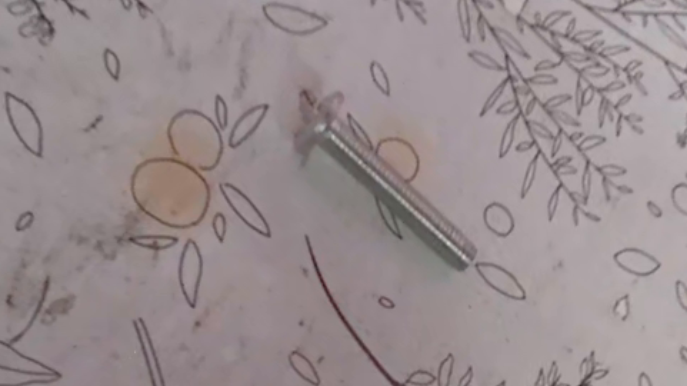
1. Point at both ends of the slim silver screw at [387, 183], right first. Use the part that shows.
[472, 264] and [297, 98]
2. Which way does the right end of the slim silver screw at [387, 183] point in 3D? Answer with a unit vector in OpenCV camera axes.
[0.75, 0.63, 0.20]
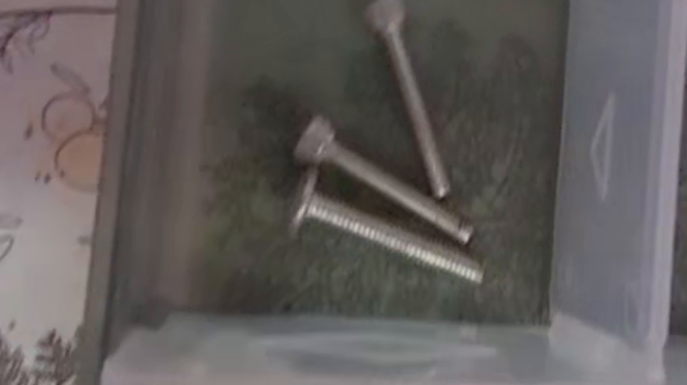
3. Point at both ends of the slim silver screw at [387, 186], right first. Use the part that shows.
[472, 237] and [302, 133]
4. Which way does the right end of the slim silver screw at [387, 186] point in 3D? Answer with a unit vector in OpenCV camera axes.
[0.86, 0.50, 0.09]
